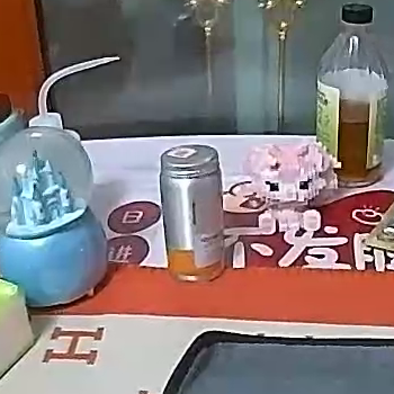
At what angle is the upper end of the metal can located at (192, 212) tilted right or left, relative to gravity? Right by 1 degree.
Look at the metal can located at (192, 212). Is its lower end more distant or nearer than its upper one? More distant.
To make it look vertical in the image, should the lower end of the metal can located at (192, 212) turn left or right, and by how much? Turn it left by 4 degrees.
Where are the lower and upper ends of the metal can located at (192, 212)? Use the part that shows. (197, 281) and (188, 144)
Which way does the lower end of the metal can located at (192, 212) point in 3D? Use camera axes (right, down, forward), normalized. x=0.06, y=0.94, z=0.35
